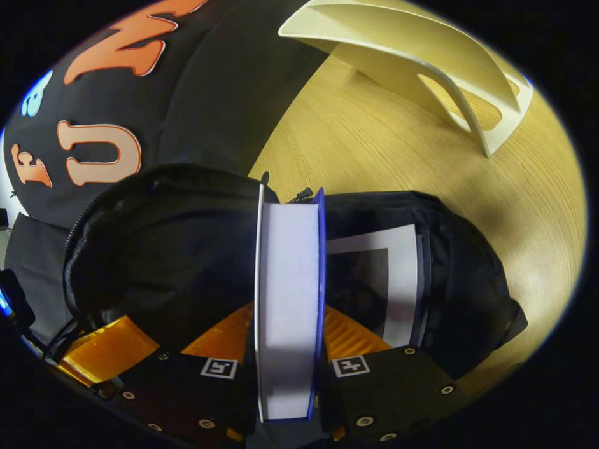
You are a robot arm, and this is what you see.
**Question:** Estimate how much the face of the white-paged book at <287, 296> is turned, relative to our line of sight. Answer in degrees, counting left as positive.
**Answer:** -2

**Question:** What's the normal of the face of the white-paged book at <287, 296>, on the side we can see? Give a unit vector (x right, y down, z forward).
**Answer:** x=0.09, y=-0.29, z=-0.95

